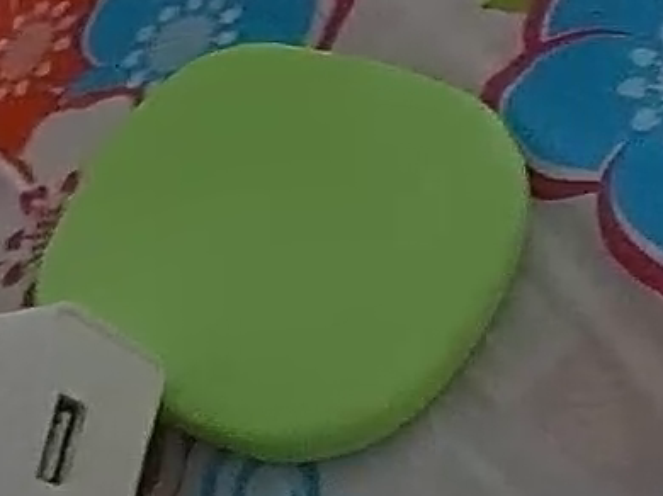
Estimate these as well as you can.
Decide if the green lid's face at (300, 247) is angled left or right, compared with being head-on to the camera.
Left
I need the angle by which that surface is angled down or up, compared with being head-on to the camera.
33 deg up
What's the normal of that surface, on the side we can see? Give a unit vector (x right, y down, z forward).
x=-0.35, y=-0.51, z=-0.79
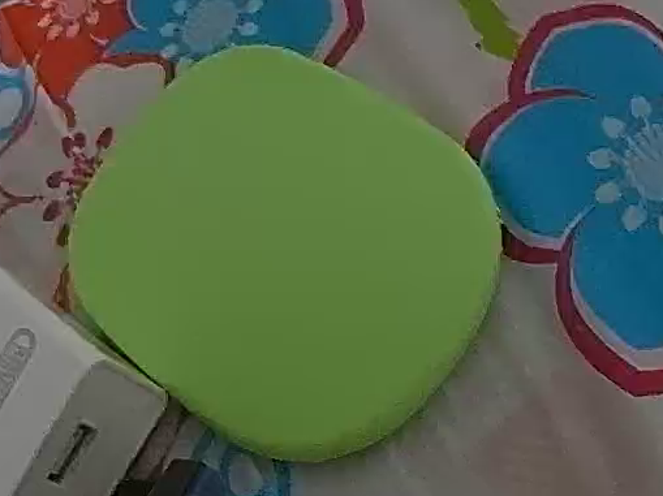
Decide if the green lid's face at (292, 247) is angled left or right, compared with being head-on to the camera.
Left
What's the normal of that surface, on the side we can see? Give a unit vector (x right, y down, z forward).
x=-0.28, y=-0.36, z=-0.89
